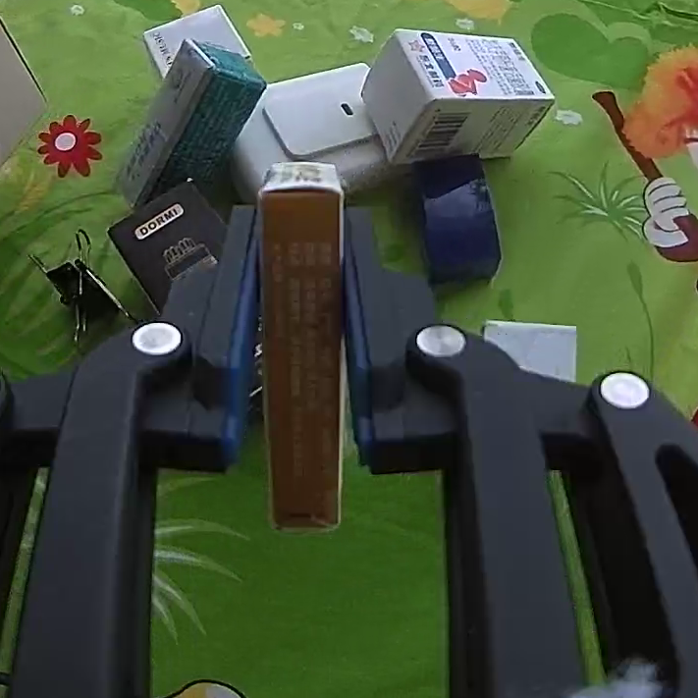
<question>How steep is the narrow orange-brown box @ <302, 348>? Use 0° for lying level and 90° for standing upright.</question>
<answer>37 deg.</answer>
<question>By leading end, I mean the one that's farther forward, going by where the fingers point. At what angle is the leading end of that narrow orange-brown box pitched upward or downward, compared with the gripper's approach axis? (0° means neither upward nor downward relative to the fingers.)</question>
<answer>Upward by 70 deg.</answer>
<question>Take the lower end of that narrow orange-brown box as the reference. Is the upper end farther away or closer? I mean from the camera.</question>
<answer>Closer.</answer>
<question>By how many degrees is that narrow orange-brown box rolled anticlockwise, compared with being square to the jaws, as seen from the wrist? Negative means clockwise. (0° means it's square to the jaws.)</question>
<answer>1</answer>
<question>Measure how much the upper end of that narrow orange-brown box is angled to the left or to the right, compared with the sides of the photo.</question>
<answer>To the left by 1 deg.</answer>
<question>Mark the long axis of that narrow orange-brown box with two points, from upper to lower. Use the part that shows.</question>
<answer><301, 164> and <304, 529></answer>
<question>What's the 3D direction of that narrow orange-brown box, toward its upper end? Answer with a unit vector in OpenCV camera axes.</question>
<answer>(0.00, -0.93, -0.37)</answer>
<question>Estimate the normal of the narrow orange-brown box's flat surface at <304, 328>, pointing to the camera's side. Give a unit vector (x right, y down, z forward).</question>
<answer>(0.06, 0.38, -0.93)</answer>
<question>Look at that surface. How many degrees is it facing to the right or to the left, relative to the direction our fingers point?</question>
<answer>To the left by 1 deg.</answer>
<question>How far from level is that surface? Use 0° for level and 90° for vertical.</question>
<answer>37 deg.</answer>
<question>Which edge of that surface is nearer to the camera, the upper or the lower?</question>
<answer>The upper edge.</answer>
